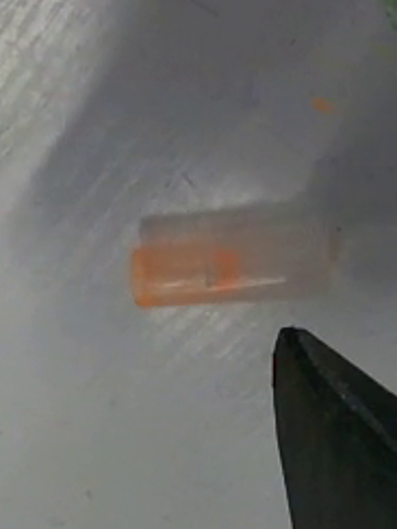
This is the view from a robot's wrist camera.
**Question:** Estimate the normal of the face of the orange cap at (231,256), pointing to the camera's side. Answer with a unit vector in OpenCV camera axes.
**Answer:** x=-0.13, y=0.50, z=-0.86

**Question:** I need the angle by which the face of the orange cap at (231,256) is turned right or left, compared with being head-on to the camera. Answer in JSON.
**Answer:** {"direction": "left", "degrees": 6}

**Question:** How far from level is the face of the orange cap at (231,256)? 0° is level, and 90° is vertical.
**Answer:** 0°

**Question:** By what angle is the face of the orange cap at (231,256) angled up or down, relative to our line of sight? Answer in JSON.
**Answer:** {"direction": "down", "degrees": 30}

